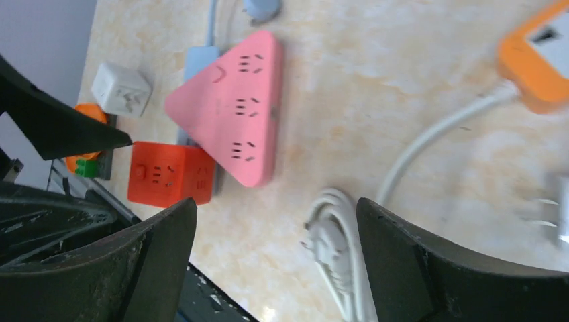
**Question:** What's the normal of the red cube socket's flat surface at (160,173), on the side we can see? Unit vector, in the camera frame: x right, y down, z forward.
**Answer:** x=-0.23, y=-0.02, z=-0.97

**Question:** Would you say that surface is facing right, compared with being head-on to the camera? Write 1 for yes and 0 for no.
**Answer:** 0

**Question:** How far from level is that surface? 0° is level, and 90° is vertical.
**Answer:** 21 degrees

